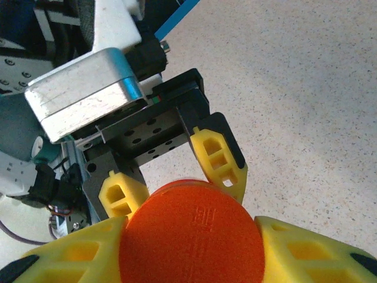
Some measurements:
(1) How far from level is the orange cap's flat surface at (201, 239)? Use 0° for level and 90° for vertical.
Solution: 36 degrees
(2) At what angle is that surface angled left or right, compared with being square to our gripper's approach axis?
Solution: right by 4 degrees
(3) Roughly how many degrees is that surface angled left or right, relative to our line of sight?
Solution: right by 6 degrees
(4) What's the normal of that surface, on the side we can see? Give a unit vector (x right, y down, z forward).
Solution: x=0.04, y=-0.27, z=-0.96
